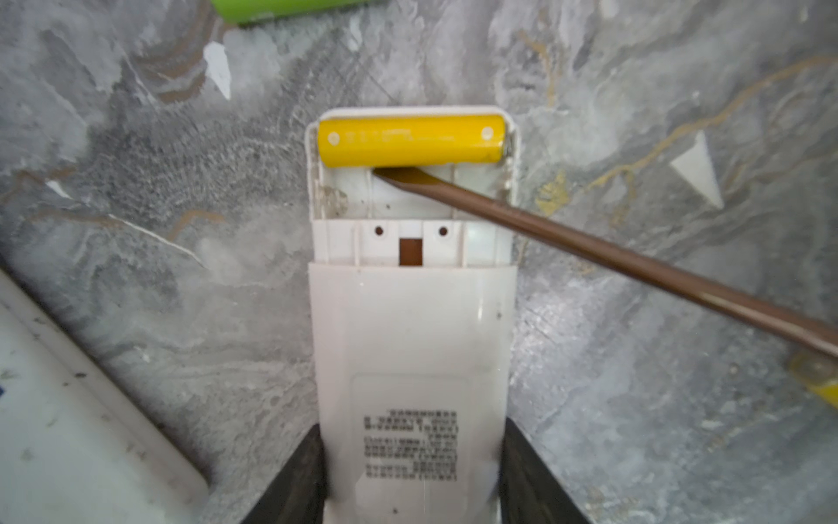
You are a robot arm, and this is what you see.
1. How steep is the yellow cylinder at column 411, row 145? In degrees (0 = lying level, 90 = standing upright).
1°
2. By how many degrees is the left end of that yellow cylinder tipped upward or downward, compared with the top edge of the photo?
downward by 2°
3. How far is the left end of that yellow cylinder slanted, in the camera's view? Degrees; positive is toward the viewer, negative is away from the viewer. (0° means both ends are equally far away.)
-4
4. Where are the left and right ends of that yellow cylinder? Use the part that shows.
column 318, row 147 and column 504, row 142
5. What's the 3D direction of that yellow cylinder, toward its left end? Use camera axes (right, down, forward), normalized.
[-1.00, 0.00, 0.04]
